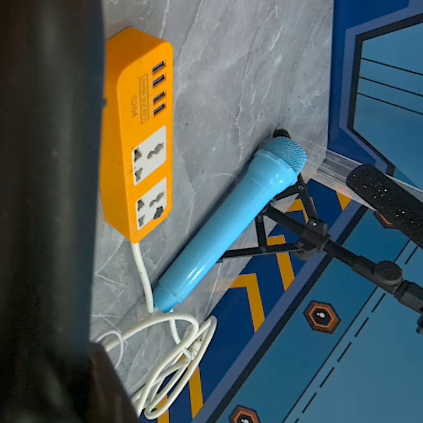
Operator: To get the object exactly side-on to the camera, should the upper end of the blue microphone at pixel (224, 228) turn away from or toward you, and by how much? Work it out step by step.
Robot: Ends: upper (296, 143); lower (155, 307)
Axis, lower to upper (right, down, forward): [0.64, -0.74, 0.19]
Result: Turn it 11 degrees toward me.
